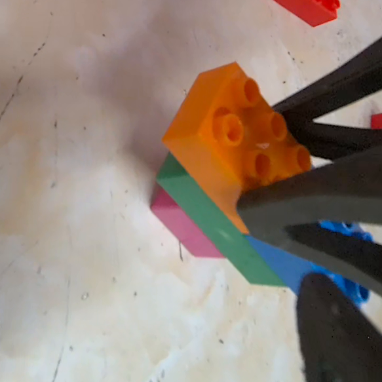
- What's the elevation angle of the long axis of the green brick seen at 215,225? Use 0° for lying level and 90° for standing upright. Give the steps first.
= Ends: lower 276,294; upper 161,163
Axis, upper to lower (right, down, forward): x=0.60, y=0.61, z=0.52
Up: x=0.71, y=-0.07, z=-0.70
Result: 1 degree
